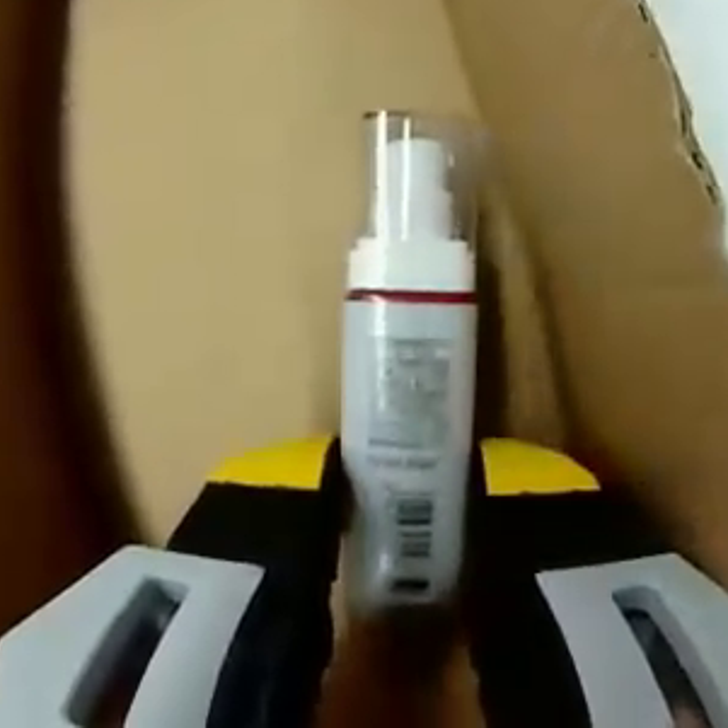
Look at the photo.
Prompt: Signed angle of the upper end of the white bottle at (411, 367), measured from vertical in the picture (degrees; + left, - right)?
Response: -2

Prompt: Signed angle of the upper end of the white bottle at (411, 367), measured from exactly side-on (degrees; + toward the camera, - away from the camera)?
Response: 5

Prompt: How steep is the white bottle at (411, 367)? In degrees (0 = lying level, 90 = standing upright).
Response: 4°.

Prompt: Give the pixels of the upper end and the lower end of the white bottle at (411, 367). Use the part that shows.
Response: (418, 112) and (402, 618)

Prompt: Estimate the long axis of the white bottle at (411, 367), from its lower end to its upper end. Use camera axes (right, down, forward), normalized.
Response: (0.04, -1.00, -0.06)

